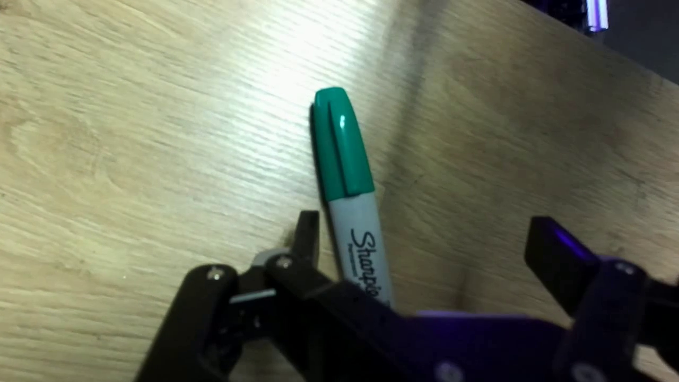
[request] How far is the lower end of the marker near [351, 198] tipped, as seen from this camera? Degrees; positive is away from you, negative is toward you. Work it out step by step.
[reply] Ends: lower [378, 308]; upper [323, 89]
Axis, upper to lower (right, down, forward): [0.24, 0.97, -0.05]
Result: -2
